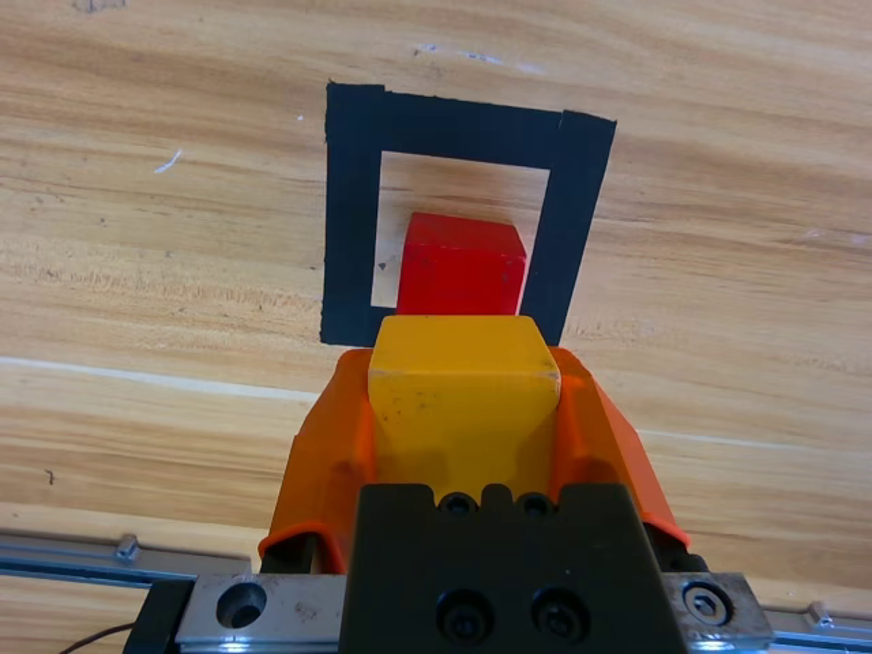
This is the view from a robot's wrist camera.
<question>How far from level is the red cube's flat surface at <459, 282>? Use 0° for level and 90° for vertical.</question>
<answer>2 deg.</answer>
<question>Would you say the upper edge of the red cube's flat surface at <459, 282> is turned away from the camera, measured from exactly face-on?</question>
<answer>No.</answer>
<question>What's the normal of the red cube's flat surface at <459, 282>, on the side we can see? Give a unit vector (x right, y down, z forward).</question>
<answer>x=0.01, y=0.42, z=-0.91</answer>
